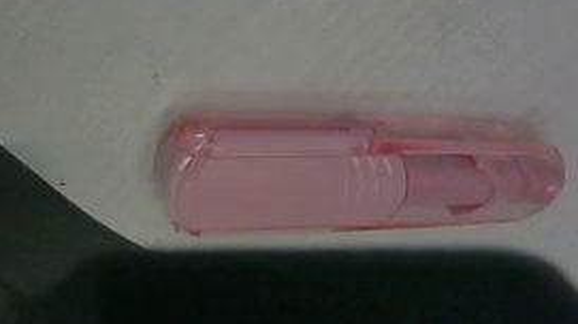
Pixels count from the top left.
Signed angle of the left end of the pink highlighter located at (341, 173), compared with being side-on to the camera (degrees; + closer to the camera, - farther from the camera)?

29

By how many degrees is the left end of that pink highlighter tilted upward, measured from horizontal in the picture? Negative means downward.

1

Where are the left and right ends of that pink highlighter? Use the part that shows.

(155, 171) and (567, 175)

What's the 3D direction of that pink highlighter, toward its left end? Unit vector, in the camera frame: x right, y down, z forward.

(-0.91, 0.03, -0.42)

